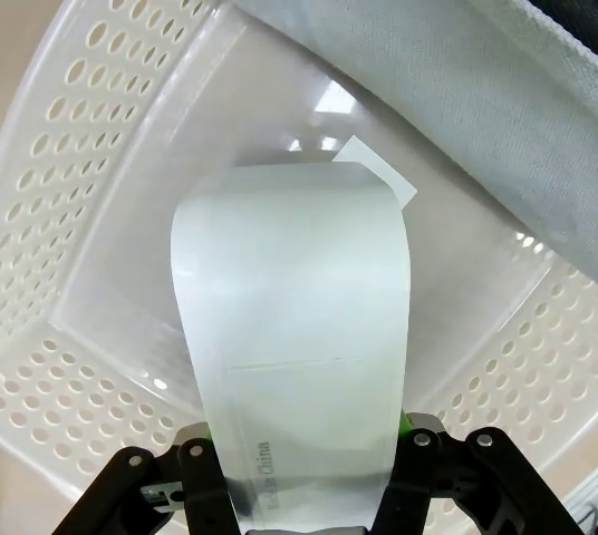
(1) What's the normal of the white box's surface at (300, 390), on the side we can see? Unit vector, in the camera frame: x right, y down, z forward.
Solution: x=0.08, y=0.37, z=-0.92
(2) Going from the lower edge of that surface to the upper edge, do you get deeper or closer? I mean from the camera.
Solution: Closer
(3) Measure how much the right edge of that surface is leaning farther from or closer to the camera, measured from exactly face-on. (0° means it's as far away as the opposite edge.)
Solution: Farther by 6°
